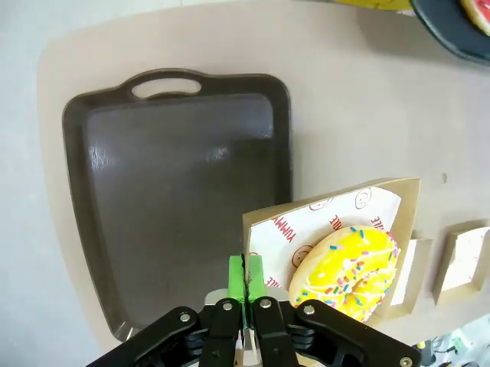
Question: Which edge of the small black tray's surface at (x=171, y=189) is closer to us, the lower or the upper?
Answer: upper

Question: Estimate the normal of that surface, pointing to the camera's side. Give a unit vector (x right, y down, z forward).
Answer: x=0.00, y=0.22, z=-0.98

